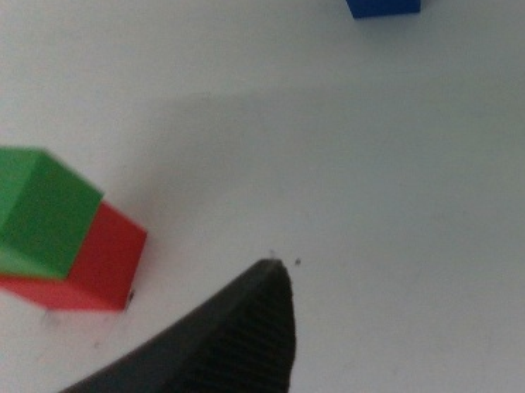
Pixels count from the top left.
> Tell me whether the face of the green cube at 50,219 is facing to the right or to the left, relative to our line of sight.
right
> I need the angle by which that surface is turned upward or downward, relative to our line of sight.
7 degrees down
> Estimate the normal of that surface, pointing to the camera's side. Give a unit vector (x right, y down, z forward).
(0.89, 0.07, -0.45)
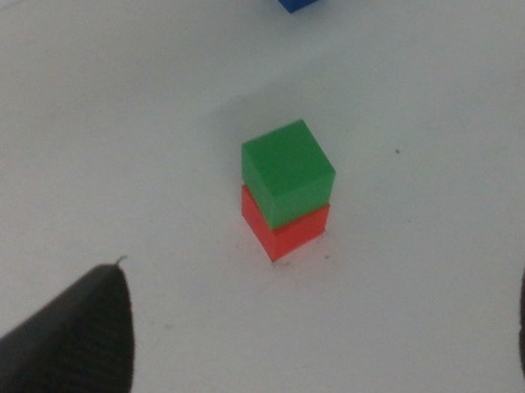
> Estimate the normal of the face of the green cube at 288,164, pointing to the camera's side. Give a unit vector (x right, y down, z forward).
(0.00, -0.41, -0.91)
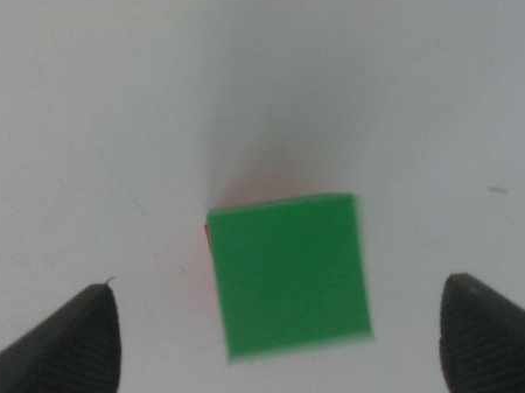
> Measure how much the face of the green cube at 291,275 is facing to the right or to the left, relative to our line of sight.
7 degrees right
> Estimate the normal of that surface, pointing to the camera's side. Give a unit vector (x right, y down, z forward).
(0.06, 0.10, -0.99)
